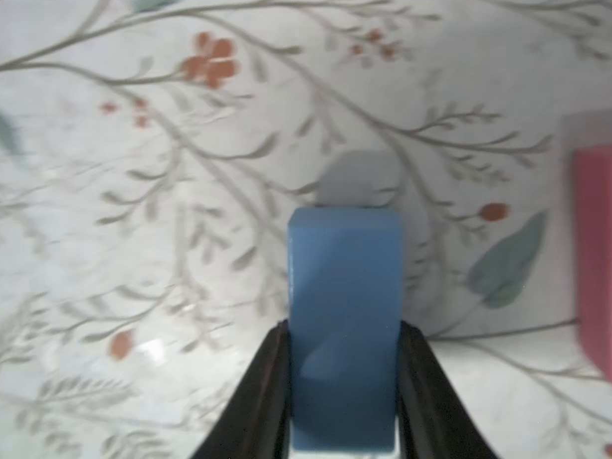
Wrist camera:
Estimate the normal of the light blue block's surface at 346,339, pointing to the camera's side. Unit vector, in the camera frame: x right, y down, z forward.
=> [-0.13, 0.29, -0.95]
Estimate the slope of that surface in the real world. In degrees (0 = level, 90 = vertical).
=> 3 degrees
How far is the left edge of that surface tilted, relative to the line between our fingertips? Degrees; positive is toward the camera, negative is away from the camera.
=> 0
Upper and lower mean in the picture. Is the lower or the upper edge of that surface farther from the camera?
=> Lower
